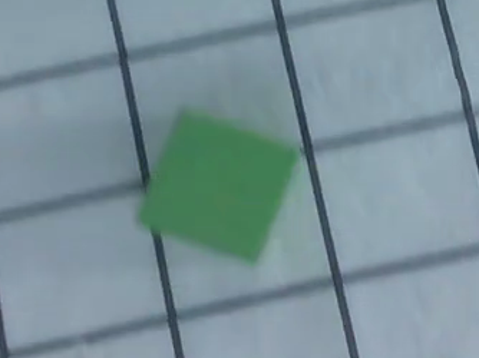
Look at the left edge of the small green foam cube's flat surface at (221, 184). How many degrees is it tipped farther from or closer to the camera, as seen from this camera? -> farther by 3 degrees
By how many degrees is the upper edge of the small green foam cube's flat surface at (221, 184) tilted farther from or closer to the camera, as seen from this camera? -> 0 degrees
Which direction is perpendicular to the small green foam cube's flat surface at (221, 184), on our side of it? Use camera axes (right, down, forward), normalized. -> x=-0.04, y=0.01, z=-1.00
